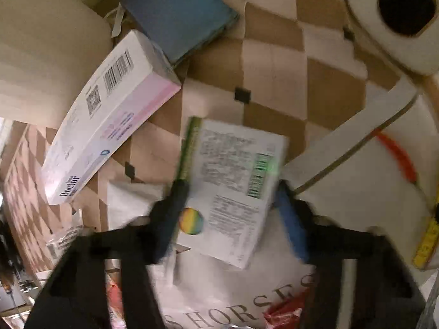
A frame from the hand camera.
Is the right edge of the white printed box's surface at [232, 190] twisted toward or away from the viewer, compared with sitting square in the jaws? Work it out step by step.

Normal (right, down, forward): x=-0.31, y=0.00, z=-0.95
Line between the fingertips: x=1.00, y=0.01, z=-0.02
Result: toward

